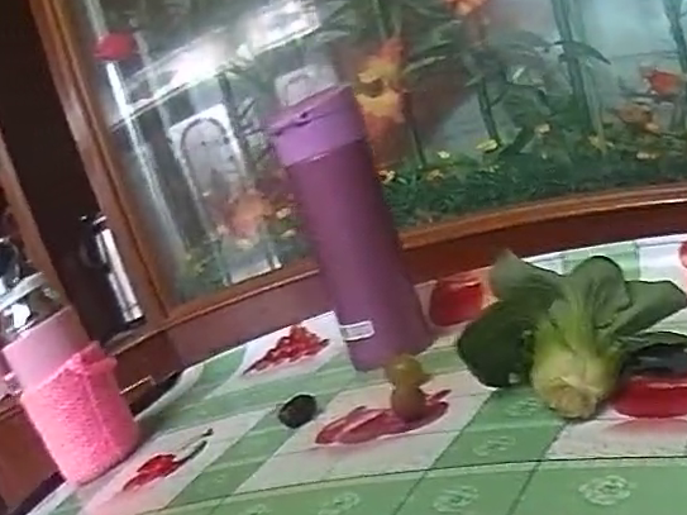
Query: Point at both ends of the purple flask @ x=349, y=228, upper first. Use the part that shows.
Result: x=305, y=96 and x=395, y=363
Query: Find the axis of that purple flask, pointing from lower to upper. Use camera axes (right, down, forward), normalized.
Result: (-0.34, -0.94, -0.11)
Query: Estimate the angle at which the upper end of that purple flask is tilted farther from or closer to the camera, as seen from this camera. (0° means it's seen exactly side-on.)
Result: Closer by 4°
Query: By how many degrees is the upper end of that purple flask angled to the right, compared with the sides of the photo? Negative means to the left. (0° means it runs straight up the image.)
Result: -19
